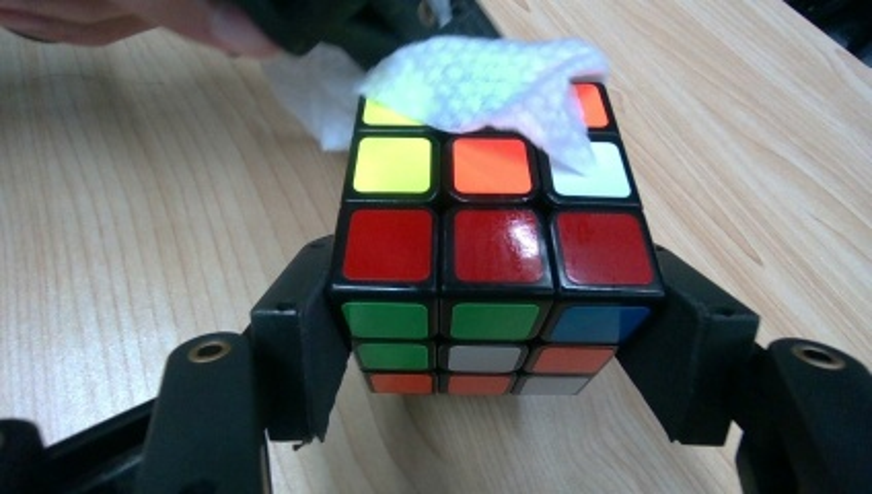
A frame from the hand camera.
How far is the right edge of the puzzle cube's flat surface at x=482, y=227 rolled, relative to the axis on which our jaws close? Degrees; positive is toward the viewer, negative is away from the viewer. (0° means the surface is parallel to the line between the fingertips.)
-1
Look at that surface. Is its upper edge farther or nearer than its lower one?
farther
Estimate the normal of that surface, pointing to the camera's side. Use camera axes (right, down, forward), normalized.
x=0.02, y=-0.51, z=-0.86
